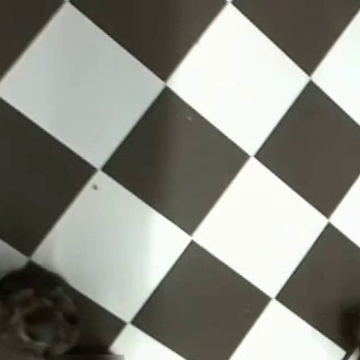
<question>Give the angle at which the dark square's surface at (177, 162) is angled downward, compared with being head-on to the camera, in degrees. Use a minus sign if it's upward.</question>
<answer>-3</answer>
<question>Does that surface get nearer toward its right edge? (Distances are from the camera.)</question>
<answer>No.</answer>
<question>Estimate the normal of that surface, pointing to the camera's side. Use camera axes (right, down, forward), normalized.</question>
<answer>[0.19, -0.04, -0.98]</answer>
